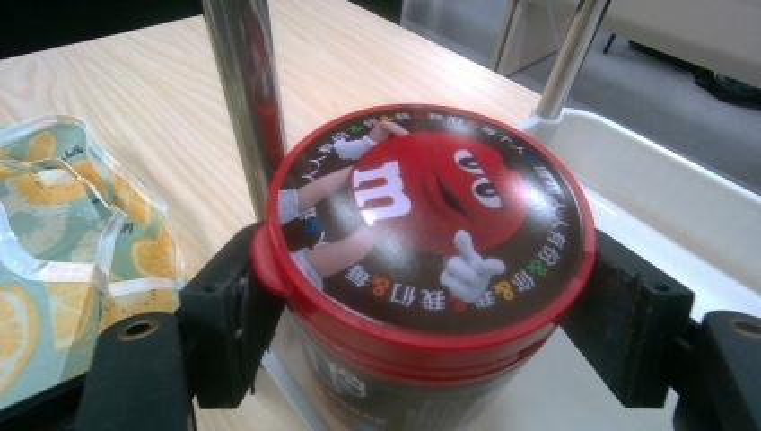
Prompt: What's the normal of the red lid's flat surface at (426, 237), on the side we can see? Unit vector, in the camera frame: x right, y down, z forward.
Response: [0.05, -0.61, -0.79]

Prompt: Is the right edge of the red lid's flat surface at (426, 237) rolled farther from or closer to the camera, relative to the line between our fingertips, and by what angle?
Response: 2 degrees farther from the camera.

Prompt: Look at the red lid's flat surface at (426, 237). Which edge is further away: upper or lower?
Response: The upper edge.

